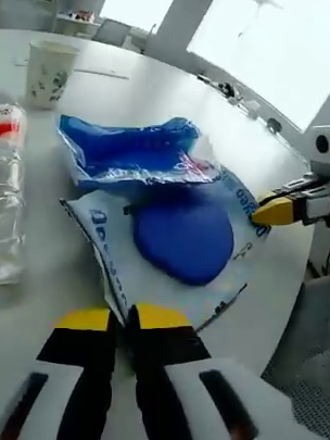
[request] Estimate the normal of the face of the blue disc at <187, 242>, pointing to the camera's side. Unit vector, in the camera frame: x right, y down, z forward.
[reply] x=0.52, y=-0.45, z=-0.73
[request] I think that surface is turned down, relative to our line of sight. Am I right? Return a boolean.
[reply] false
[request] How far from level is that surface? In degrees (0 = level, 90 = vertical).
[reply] 11°
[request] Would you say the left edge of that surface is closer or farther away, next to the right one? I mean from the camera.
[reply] closer
